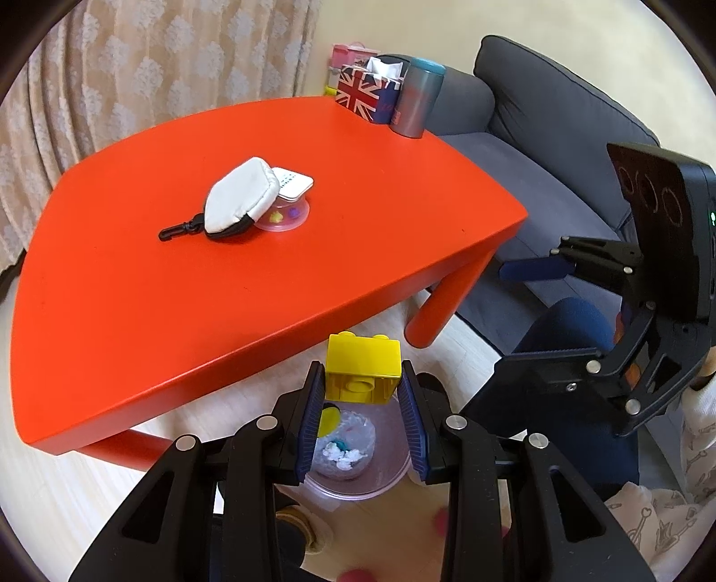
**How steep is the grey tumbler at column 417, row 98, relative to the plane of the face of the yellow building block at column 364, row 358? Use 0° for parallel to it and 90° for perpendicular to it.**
83°

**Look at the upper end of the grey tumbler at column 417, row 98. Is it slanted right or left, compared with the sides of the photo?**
right

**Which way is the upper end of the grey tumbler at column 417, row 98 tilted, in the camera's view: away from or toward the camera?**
toward

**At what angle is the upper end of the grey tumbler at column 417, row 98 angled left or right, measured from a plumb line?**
right by 2°

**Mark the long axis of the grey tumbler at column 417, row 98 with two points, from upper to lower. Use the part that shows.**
column 432, row 61 and column 403, row 135

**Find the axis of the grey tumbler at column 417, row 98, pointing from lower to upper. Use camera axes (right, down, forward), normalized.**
(0.24, -0.57, -0.79)

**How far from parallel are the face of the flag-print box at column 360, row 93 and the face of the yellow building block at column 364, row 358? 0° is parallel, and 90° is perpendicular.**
89°

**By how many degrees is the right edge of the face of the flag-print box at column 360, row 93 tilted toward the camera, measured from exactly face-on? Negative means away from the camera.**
57

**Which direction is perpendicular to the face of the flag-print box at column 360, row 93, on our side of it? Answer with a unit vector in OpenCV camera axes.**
(-0.84, 0.33, -0.43)

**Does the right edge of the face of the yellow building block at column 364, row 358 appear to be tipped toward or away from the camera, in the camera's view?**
away

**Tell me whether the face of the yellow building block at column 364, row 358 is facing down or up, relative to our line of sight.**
up

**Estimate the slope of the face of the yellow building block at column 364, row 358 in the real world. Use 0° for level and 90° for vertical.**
4°

